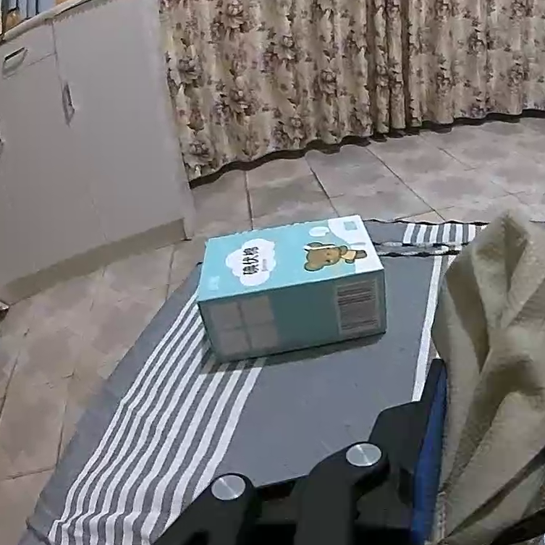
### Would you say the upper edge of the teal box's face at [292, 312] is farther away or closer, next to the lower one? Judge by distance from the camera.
Closer

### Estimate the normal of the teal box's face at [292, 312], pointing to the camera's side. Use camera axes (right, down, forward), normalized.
[0.02, 0.47, -0.88]

